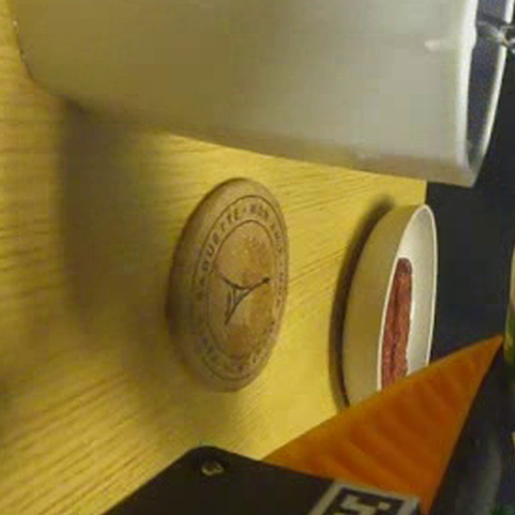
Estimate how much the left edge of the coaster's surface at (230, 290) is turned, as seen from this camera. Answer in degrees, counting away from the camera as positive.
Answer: -63
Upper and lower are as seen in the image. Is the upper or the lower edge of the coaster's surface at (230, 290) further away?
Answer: lower
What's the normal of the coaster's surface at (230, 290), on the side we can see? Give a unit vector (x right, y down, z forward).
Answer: (0.89, 0.16, -0.42)
